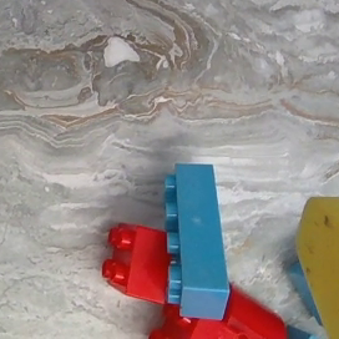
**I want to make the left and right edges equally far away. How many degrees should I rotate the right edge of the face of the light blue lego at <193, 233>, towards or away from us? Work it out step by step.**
Normal (right, down, forward): (0.08, -0.56, -0.83)
Result: Turn it towards us by 8 deg.

